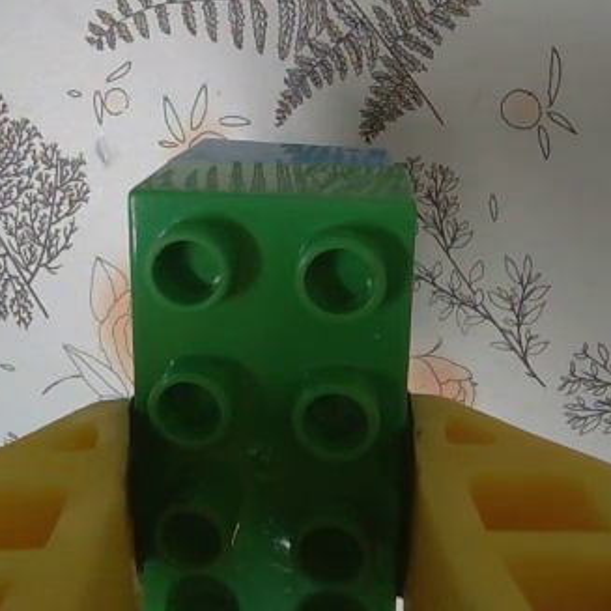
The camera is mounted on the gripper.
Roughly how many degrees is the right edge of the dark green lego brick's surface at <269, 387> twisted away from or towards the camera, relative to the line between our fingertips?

7° towards the camera

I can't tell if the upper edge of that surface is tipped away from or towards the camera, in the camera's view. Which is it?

towards the camera

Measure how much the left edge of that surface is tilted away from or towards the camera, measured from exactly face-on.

7° away from the camera

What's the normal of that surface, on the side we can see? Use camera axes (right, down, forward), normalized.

(-0.06, 0.35, -0.94)

